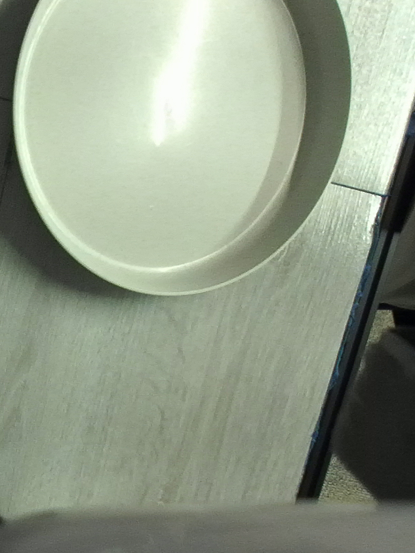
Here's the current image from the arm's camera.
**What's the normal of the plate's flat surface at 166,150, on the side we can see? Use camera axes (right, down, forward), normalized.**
(0.61, 0.10, -0.78)

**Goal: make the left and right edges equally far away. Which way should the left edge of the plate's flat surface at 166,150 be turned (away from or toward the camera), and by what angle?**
Turn it away from the camera by 35 deg

